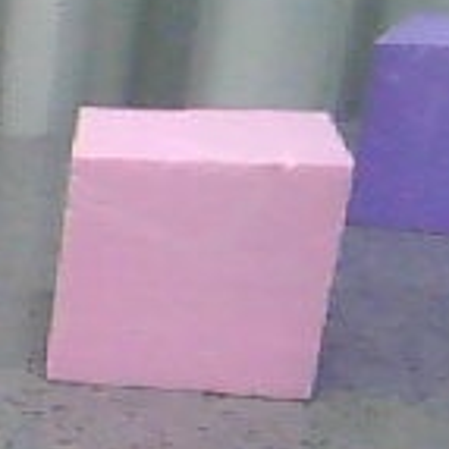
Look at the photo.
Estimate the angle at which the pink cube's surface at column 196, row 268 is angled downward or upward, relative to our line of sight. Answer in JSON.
{"direction": "down", "degrees": 17}

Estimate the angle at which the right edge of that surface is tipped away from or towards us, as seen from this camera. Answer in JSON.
{"direction": "away", "degrees": 1}

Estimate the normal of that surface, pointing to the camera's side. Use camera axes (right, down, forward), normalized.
[0.04, 0.28, -0.96]

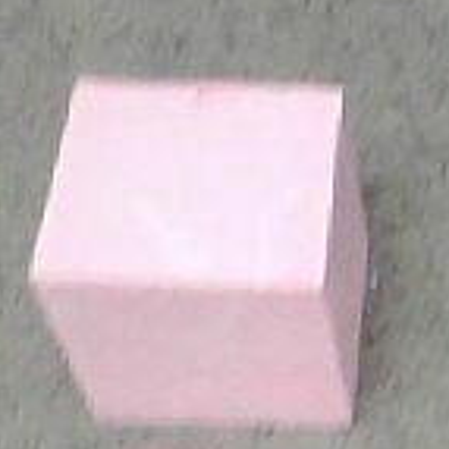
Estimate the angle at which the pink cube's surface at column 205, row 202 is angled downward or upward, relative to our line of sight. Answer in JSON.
{"direction": "up", "degrees": 41}

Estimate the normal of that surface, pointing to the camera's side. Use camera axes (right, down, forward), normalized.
[-0.16, -0.64, -0.75]

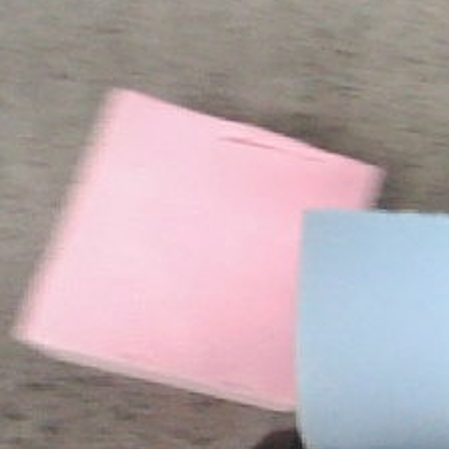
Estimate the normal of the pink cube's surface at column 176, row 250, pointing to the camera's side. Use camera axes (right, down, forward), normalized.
[0.01, -0.21, -0.98]

